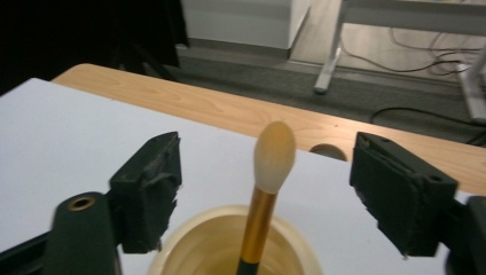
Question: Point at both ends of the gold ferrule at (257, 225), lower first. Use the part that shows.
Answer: (248, 263) and (266, 189)

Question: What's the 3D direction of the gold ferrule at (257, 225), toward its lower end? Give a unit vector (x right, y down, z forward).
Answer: x=-0.19, y=0.93, z=0.31

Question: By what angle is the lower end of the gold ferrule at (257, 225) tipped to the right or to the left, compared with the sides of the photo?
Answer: 14 degrees left

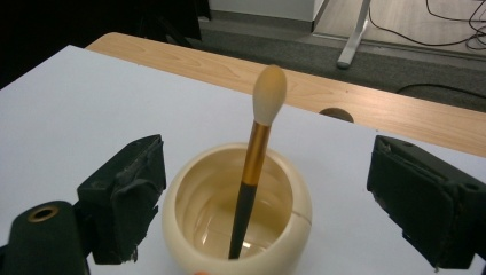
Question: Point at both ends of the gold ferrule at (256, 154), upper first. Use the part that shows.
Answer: (262, 123) and (249, 185)

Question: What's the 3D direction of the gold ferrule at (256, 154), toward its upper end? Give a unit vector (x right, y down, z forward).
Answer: x=0.17, y=-0.89, z=-0.43

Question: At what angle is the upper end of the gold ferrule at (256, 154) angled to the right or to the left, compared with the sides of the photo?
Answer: 13 degrees right

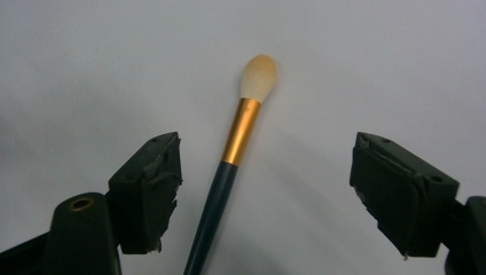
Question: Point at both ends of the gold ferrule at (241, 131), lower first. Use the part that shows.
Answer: (230, 163) and (251, 99)

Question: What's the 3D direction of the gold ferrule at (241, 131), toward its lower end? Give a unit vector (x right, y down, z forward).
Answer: x=-0.29, y=0.92, z=-0.27

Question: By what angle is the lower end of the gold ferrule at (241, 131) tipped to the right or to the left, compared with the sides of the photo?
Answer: 18 degrees left

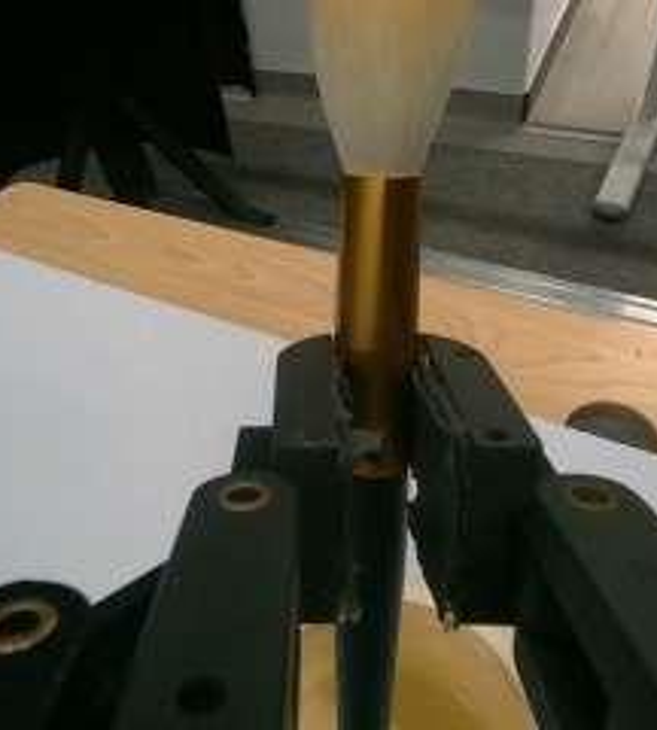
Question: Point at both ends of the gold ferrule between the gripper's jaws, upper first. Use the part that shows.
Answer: (376, 176) and (385, 476)

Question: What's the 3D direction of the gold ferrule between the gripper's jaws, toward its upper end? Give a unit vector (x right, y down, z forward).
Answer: x=-0.05, y=-0.98, z=-0.21

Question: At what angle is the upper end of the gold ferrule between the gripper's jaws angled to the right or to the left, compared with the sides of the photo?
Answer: 2 degrees left

